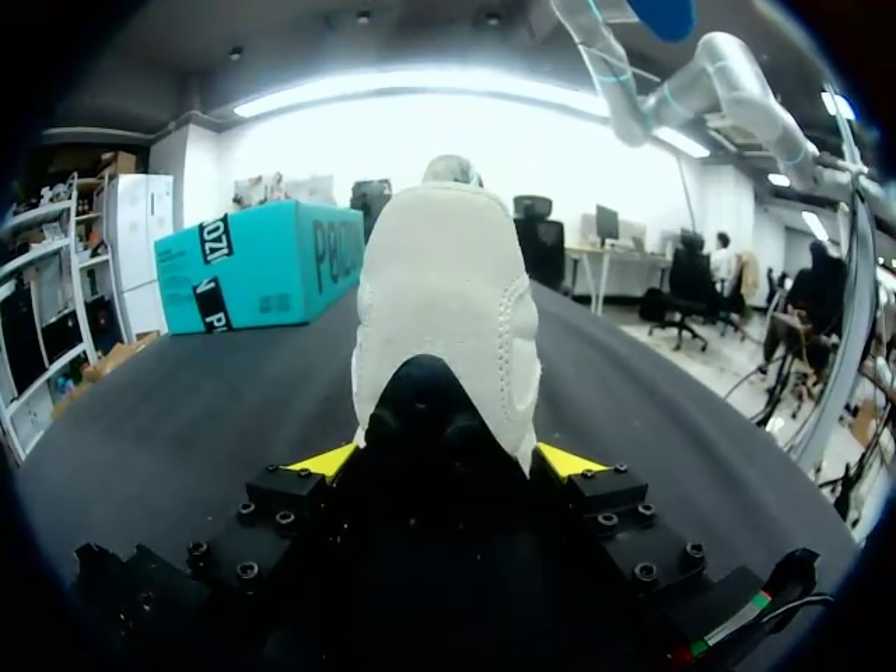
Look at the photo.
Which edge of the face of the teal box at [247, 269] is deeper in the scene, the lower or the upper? Lower
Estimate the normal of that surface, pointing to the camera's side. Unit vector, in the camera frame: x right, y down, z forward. (0.10, 0.37, -0.93)
